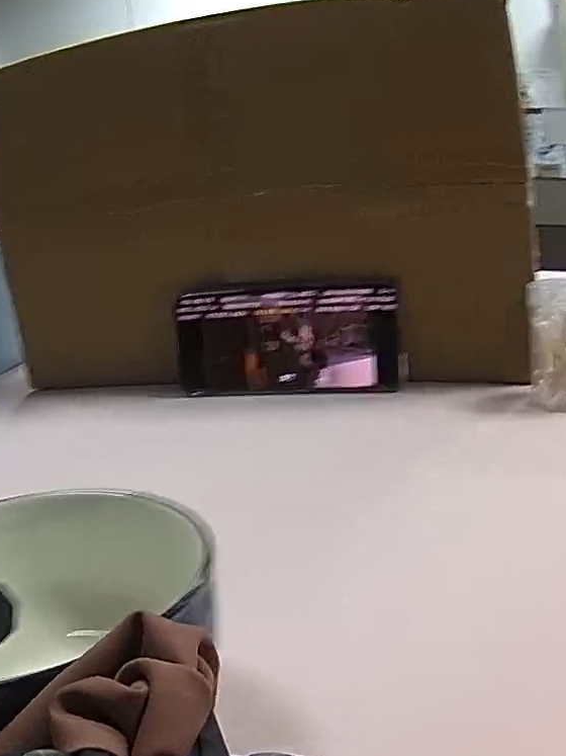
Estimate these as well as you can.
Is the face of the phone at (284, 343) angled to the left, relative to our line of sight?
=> yes
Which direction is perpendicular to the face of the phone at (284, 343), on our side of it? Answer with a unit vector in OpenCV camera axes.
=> (-0.21, 0.05, -0.98)
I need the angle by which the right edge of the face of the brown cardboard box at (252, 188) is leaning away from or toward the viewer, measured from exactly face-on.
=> toward by 15°
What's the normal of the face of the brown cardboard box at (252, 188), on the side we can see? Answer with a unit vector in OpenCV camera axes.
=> (-0.23, 0.25, -0.94)
